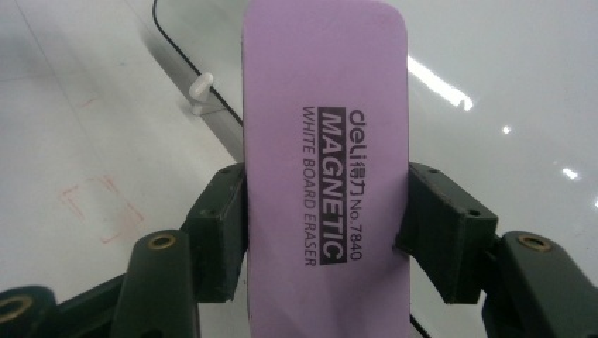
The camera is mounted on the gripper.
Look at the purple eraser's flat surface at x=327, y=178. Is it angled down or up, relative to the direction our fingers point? Up.
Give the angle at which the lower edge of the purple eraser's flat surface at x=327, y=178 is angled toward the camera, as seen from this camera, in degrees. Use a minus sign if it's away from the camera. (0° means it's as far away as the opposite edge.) -5
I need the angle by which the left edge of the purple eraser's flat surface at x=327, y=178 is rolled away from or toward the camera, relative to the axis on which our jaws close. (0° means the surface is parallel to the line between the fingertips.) Toward by 5 deg.
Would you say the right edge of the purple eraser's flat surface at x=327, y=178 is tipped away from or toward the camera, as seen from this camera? Away.
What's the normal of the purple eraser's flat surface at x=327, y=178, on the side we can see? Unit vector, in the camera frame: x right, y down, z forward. x=0.09, y=0.06, z=-0.99
